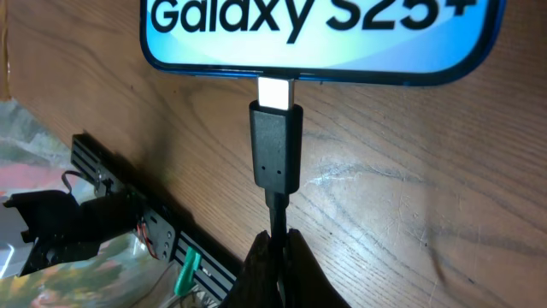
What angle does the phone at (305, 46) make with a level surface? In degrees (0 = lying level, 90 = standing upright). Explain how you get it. Ends: right (491, 53); left (140, 40)
Axis, left to right (right, down, forward): x=0.91, y=0.18, z=-0.37
Up: x=-0.52, y=0.17, z=-0.84
Result: 7°
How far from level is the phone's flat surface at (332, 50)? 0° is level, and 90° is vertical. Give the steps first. Normal (right, down, forward): x=-0.41, y=0.22, z=-0.89
Up: x=-0.52, y=0.17, z=-0.84
Result: 7°
